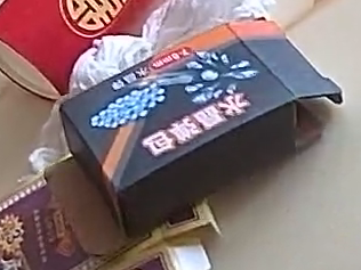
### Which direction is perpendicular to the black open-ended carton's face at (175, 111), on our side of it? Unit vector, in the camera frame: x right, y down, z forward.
[-0.10, -0.68, -0.73]

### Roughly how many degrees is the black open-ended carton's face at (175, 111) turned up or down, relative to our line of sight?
45 deg up

